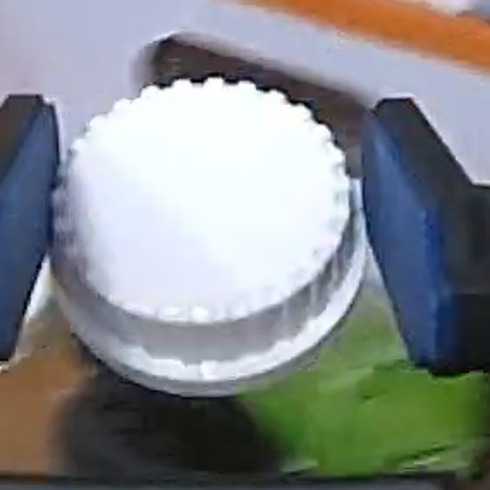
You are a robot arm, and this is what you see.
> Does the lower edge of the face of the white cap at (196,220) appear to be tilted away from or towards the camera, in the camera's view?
Towards.
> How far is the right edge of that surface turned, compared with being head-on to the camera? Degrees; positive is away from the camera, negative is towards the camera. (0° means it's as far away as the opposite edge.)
-5
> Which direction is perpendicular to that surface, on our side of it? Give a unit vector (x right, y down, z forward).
(-0.05, -0.38, -0.92)
